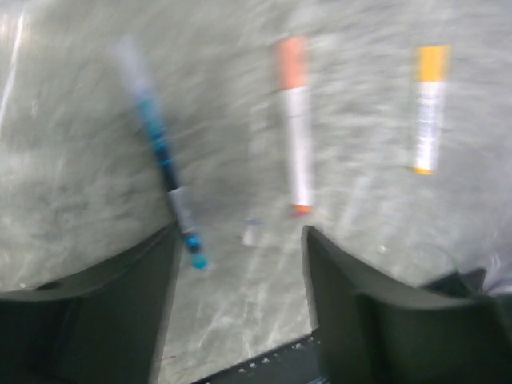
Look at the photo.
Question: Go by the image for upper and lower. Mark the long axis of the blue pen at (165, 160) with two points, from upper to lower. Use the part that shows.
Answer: (123, 37) and (202, 268)

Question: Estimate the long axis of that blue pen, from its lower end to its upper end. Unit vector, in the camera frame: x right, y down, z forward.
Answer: (-0.20, -0.89, -0.41)

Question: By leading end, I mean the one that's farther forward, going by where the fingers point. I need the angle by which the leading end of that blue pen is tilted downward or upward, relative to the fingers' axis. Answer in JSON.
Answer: {"direction": "up", "degrees": 65}

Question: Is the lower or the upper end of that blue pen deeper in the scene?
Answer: Lower

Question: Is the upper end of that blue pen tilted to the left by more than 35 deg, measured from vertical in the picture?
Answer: No

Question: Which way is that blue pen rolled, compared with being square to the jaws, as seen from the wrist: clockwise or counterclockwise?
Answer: CCW

